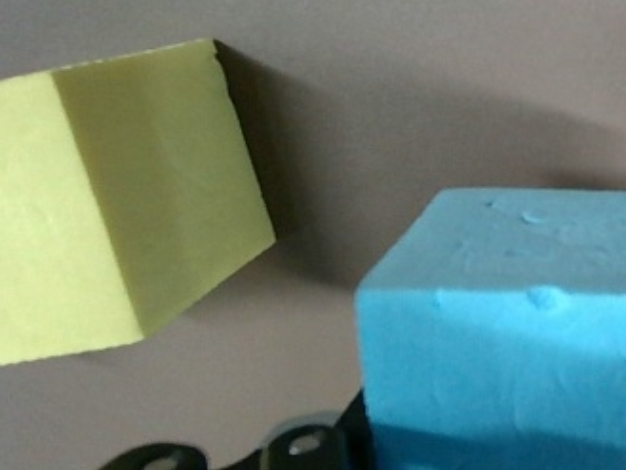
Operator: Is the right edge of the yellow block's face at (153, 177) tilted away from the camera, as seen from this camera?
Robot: yep
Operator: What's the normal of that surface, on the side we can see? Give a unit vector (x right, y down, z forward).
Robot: [0.86, -0.14, -0.49]
